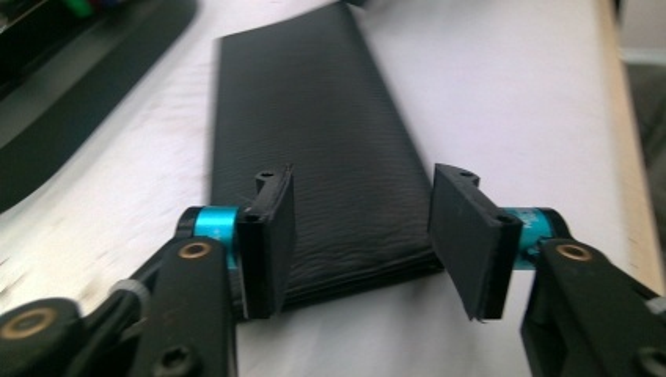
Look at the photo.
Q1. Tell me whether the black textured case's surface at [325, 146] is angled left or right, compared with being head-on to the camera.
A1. Left

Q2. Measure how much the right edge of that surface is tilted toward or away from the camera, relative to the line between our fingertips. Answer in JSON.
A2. {"direction": "toward", "degrees": 13}

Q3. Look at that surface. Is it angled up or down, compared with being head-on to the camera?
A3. Up

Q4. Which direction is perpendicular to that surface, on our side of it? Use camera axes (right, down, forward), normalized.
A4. (-0.22, -0.56, -0.80)

